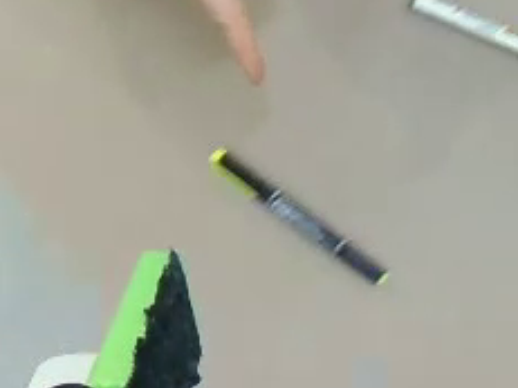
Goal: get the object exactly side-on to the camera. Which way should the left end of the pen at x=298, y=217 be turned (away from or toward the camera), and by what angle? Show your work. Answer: Ends: left x=214, y=152; right x=384, y=280
Axis, right to left (right, down, forward): (-0.78, -0.60, 0.20)
Result: Turn it 8° toward the camera.
